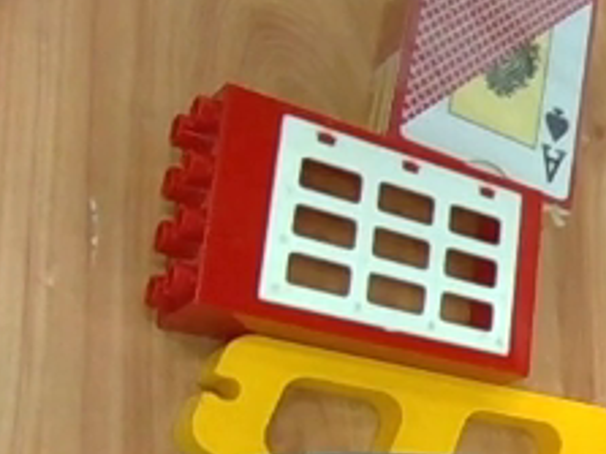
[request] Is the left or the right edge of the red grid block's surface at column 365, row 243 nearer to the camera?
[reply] Left.
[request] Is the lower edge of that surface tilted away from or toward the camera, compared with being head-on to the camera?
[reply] Toward.
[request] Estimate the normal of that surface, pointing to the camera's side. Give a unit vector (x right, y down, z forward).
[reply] (0.35, -0.26, -0.90)
